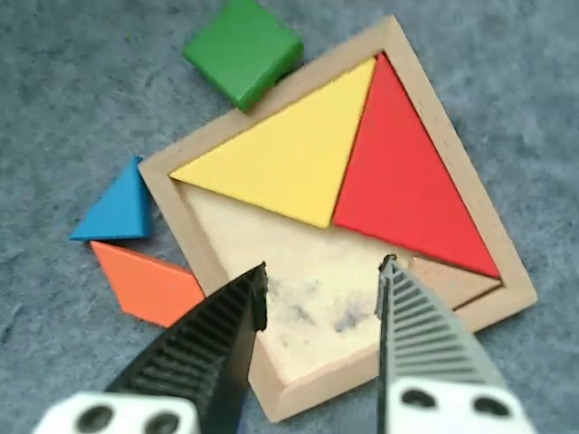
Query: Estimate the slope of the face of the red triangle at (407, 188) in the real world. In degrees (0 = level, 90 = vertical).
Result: 1°
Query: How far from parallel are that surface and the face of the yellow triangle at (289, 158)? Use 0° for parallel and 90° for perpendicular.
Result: 1°
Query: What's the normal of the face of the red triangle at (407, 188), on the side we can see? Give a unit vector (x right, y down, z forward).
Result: [-0.09, 0.05, -0.99]
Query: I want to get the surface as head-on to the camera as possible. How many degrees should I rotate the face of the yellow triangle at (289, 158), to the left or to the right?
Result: turn it right by 7°
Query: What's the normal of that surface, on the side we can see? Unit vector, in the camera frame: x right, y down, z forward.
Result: [-0.11, 0.05, -0.99]
